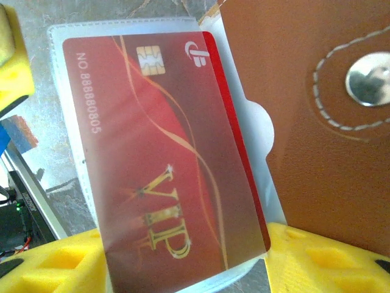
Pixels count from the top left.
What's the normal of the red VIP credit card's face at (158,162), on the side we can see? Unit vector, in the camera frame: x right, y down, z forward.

[0.24, -0.16, -0.96]

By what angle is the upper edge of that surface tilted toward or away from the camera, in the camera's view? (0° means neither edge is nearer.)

6° away

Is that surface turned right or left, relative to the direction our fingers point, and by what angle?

18° right

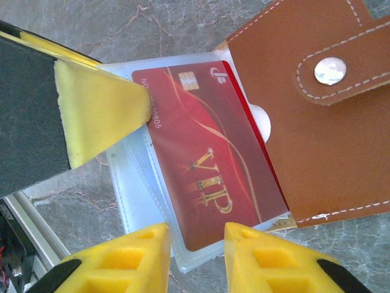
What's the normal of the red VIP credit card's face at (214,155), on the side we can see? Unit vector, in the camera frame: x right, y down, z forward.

[0.23, -0.35, -0.91]

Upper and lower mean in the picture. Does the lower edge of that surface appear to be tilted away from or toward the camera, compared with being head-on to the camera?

Toward

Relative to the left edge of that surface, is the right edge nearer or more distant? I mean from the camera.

More distant

